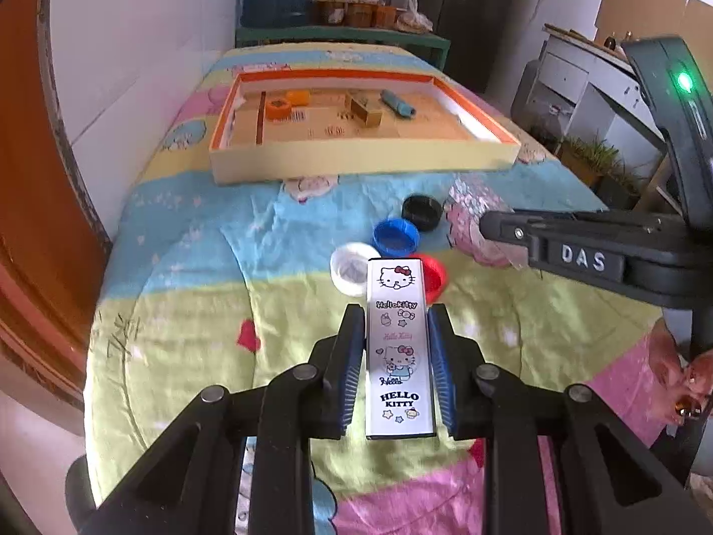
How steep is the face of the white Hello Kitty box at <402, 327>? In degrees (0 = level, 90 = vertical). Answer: 9°
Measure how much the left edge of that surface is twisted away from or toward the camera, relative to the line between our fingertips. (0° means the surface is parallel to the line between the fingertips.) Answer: 5° toward
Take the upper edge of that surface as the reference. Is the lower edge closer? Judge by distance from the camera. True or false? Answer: true
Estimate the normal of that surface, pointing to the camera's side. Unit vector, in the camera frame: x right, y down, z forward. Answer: [-0.01, -0.52, -0.85]
